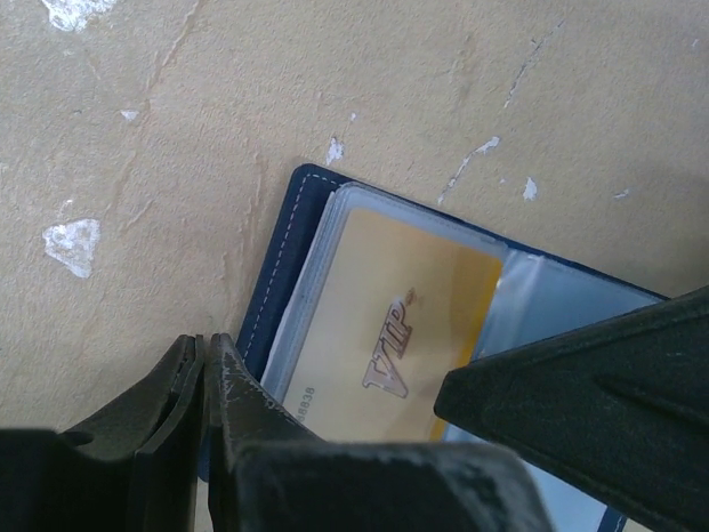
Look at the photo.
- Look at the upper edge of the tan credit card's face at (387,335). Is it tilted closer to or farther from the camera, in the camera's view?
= Closer
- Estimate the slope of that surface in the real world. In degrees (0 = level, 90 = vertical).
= 4 degrees
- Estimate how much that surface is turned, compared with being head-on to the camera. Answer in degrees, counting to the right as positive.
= 23
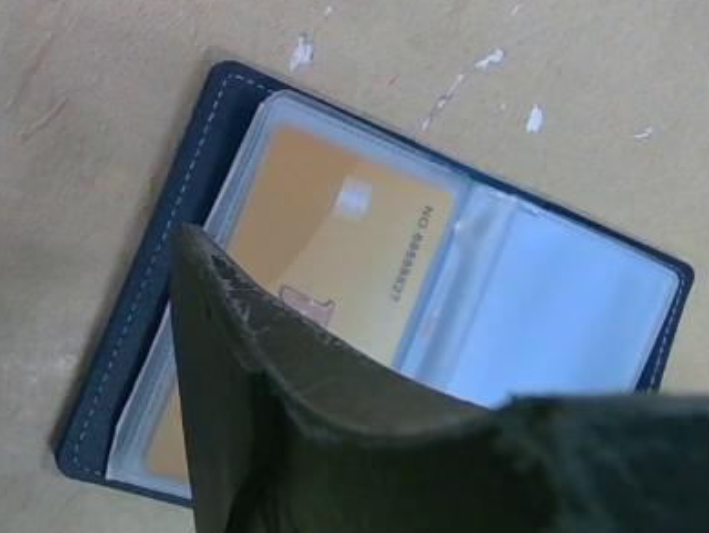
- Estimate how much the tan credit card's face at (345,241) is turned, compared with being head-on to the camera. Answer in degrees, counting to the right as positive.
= 32
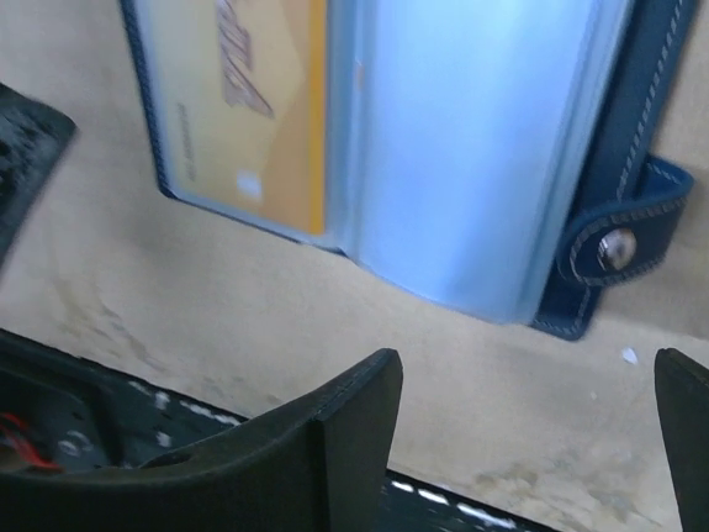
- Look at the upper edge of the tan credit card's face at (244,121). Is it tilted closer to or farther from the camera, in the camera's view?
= Closer
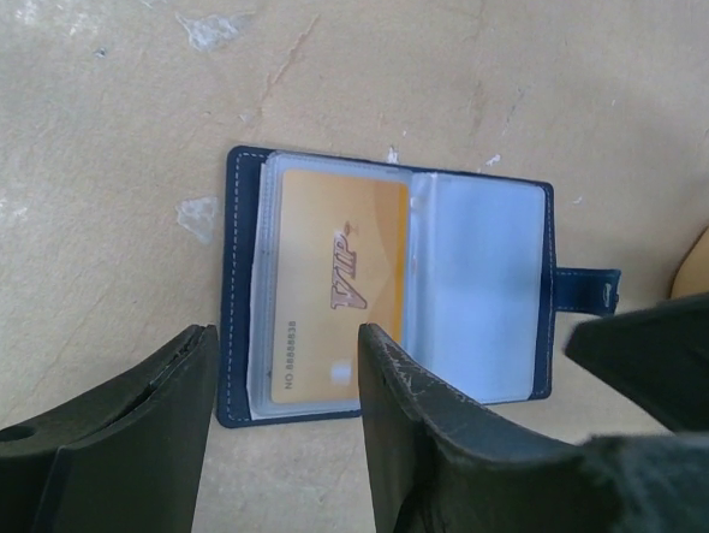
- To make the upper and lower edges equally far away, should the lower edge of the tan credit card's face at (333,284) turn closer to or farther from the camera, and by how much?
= Turn it 3 degrees closer to the camera
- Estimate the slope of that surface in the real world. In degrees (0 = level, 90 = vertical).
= 2 degrees
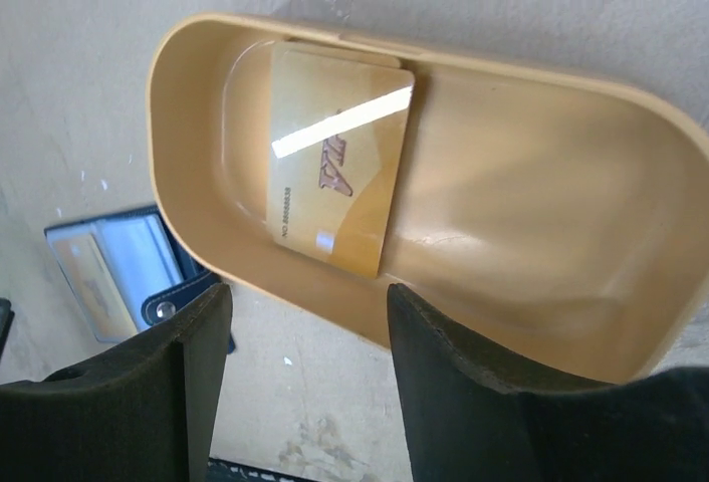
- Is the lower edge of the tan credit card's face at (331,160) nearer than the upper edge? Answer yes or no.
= No
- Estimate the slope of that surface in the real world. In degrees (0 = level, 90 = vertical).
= 1 degree
